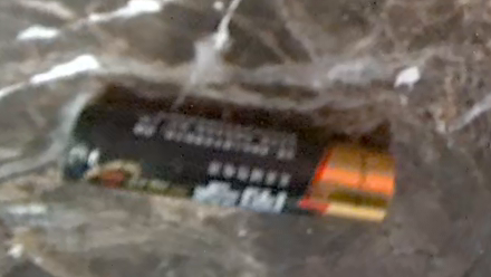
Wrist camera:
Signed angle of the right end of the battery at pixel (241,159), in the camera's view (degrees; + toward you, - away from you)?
5
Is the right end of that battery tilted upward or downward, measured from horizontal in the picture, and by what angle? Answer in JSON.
{"direction": "down", "degrees": 11}
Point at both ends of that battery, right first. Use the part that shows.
(393,189) and (71,126)
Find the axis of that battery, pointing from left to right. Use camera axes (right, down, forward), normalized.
(0.97, 0.23, -0.08)
